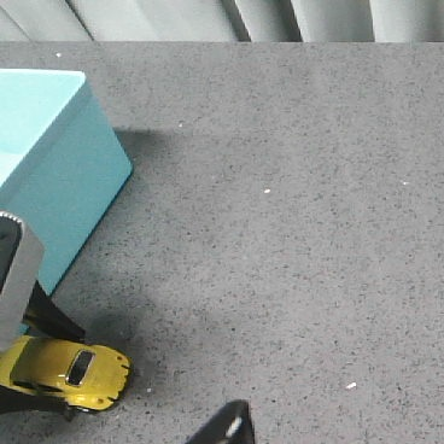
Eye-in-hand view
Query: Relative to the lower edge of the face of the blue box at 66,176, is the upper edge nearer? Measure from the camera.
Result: Yes.
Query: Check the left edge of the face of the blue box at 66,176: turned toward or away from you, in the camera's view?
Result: Toward.
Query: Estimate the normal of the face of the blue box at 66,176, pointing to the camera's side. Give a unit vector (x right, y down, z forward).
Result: [0.89, 0.14, -0.44]
